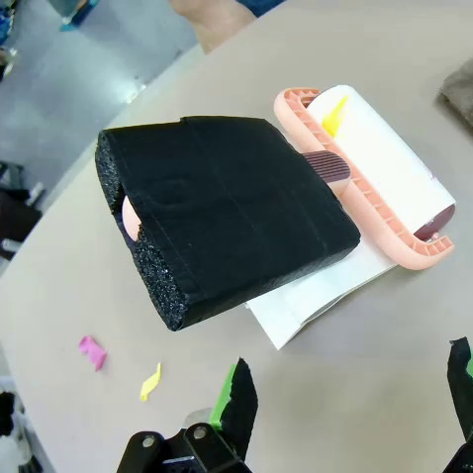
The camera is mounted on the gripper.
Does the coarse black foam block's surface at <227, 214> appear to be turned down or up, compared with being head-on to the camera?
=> up
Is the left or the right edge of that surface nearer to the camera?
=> left
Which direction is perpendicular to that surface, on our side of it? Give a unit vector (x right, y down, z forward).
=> (0.35, -0.53, -0.77)
